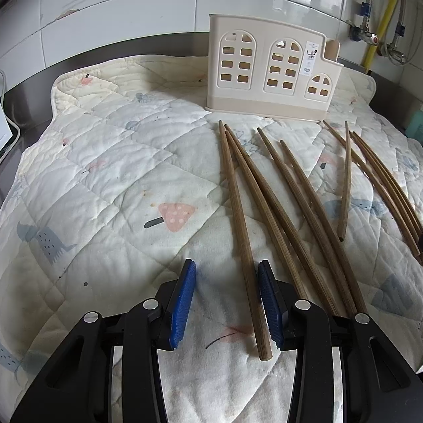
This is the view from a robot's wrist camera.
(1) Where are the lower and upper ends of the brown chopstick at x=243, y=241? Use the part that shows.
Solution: x=265, y=360 and x=219, y=121
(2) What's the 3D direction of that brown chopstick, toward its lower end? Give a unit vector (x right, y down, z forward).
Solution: x=0.08, y=0.79, z=-0.61
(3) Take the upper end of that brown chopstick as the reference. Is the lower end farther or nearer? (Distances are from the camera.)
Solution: Nearer
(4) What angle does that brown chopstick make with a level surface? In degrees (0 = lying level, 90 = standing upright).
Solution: 0 degrees
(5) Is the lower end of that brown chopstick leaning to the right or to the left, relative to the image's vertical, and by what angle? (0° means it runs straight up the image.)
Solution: 11 degrees to the right
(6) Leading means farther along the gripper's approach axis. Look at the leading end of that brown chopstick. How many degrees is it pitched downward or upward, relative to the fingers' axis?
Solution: 38 degrees upward
